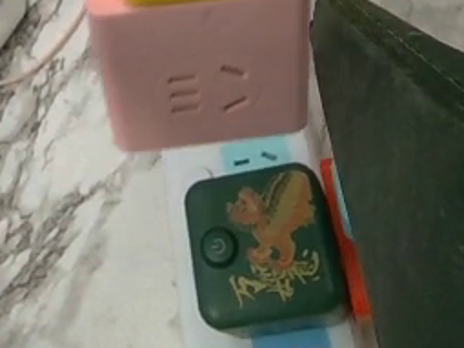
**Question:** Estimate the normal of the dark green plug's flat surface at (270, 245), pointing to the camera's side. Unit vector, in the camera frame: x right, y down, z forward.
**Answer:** x=-0.20, y=-0.22, z=-0.95

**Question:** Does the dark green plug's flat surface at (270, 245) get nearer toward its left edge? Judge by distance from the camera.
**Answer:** No

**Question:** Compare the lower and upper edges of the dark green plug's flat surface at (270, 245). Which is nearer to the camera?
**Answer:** The lower edge

